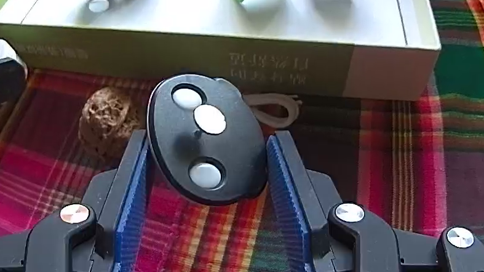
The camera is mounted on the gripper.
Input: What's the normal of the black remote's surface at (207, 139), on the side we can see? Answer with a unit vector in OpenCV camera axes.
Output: x=0.39, y=-0.37, z=-0.85
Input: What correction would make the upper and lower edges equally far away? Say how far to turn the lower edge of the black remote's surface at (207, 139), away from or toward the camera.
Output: Turn it away from the camera by 22 degrees
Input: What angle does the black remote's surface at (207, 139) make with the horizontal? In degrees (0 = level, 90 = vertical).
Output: 27 degrees
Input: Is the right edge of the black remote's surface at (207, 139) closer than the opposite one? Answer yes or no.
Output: No
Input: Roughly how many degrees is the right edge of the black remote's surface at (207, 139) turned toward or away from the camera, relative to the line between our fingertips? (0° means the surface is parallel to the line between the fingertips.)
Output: Away from the camera by 18 degrees
